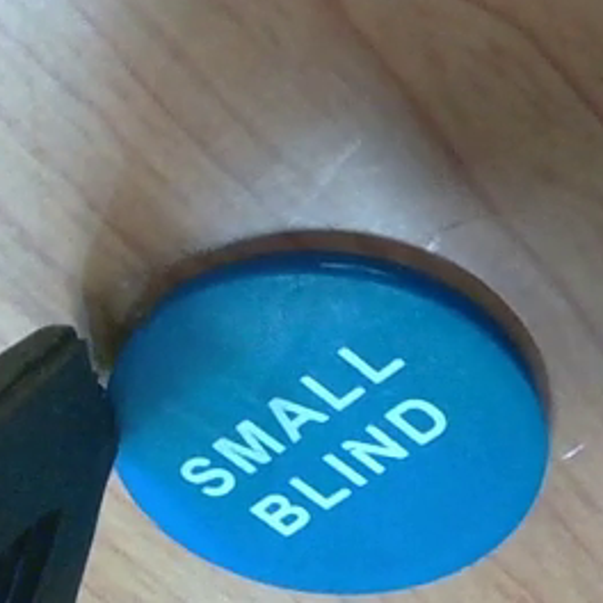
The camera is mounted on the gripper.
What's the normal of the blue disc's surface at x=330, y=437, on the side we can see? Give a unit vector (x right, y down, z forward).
[-0.14, 0.61, -0.78]
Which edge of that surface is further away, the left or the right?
left
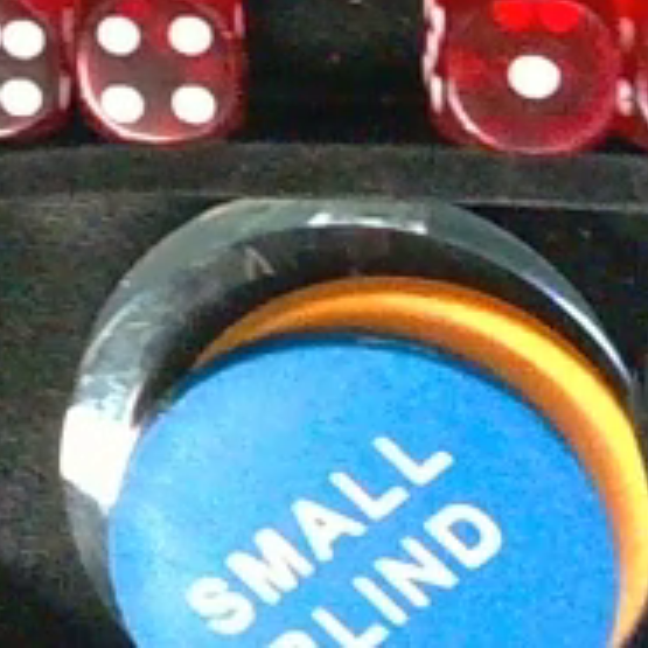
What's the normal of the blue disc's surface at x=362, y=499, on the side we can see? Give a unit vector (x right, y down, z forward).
[0.02, 0.48, -0.88]
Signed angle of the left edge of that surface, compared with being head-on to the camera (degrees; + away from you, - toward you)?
-3
